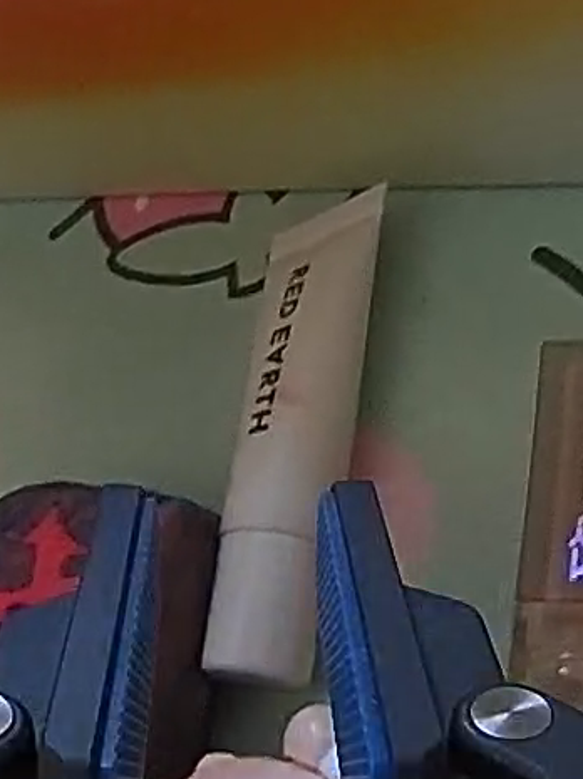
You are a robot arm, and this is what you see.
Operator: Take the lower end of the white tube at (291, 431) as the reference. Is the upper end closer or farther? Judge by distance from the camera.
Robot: Farther
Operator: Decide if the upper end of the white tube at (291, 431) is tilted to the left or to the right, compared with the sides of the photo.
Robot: Right
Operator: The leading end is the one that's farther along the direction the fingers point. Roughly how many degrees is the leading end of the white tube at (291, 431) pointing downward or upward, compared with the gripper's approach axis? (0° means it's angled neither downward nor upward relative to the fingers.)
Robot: 43° up
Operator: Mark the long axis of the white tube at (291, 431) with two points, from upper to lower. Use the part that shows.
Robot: (339, 179) and (239, 681)
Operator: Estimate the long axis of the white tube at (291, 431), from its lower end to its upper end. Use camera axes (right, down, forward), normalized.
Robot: x=0.18, y=-0.89, z=0.42
